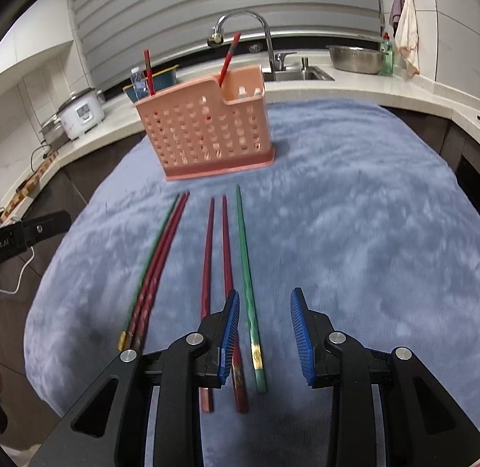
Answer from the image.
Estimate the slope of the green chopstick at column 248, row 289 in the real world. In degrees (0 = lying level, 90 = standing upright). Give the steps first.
Ends: lower column 262, row 392; upper column 237, row 184
Axis, upper to lower (right, down, forward): (0.07, 0.74, -0.67)
Up: (-0.23, -0.64, -0.73)
Result: 0 deg
